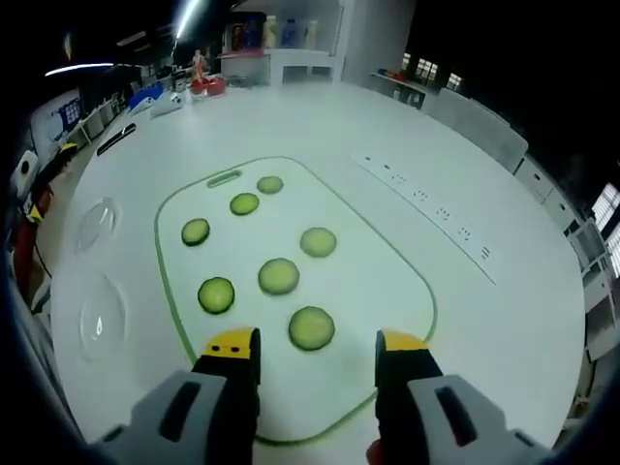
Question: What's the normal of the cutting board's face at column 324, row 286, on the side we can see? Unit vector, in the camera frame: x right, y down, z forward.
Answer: x=0.08, y=-0.62, z=-0.78

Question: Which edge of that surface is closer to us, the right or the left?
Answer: Left.

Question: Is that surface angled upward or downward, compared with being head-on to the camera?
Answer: Up.

